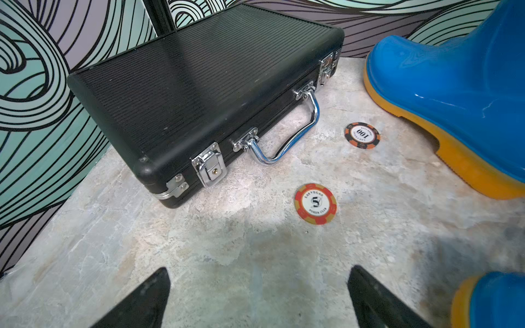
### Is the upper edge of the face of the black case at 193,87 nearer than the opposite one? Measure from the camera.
nope

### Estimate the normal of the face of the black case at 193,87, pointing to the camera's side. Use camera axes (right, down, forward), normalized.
x=-0.03, y=-0.59, z=-0.81

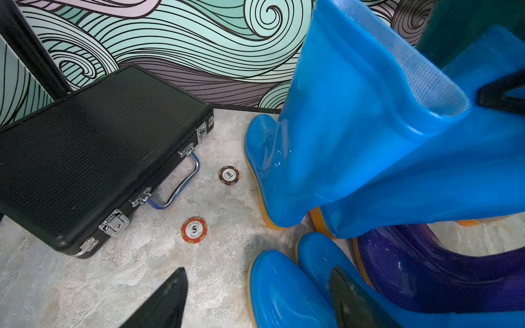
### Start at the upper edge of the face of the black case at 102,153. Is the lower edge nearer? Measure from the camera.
yep

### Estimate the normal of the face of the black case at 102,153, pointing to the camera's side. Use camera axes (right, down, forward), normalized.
x=0.21, y=-0.56, z=-0.80

